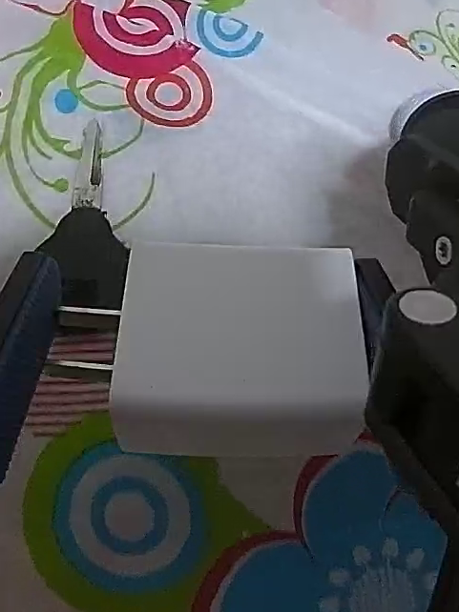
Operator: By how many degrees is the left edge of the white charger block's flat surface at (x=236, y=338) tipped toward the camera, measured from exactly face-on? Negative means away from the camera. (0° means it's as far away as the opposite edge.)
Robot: 4
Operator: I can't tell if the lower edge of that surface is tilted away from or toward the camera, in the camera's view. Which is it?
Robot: Toward
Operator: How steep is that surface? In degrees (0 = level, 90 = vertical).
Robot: 7°
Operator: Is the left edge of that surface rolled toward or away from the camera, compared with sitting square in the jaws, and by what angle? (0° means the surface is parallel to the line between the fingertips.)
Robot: Away by 1°
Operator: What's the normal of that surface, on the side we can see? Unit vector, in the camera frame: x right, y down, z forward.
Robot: x=0.05, y=-0.48, z=-0.87
